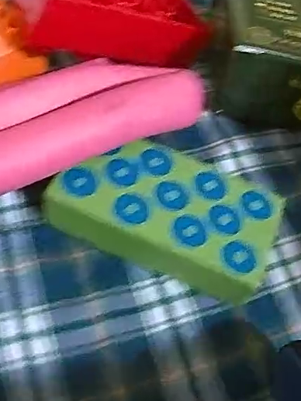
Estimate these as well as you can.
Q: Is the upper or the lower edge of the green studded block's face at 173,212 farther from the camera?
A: Upper
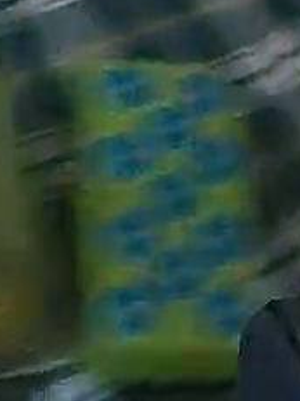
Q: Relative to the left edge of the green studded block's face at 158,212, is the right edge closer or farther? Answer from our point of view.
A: Farther
